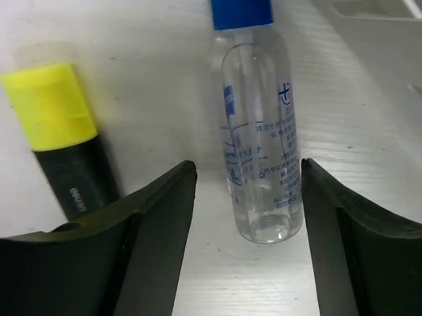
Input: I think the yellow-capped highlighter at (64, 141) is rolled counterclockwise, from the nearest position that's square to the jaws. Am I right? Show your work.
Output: Ends: upper (31, 67); lower (95, 209)
Axis, lower to upper (right, down, forward): (-0.25, -0.88, -0.40)
Fingers: (0.08, -0.83, 0.56)
Result: Yes.
